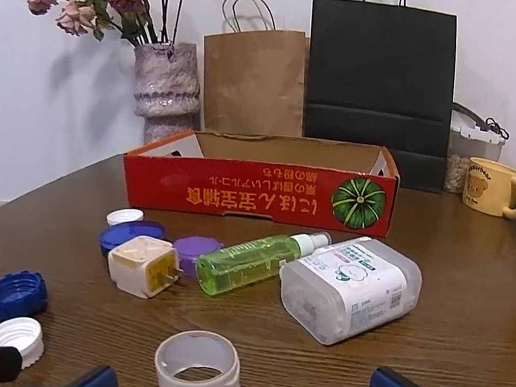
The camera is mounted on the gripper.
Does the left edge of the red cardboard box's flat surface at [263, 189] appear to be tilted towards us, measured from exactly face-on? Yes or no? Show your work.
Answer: Normal (right, down, forward): x=-0.24, y=0.32, z=-0.92
Result: no
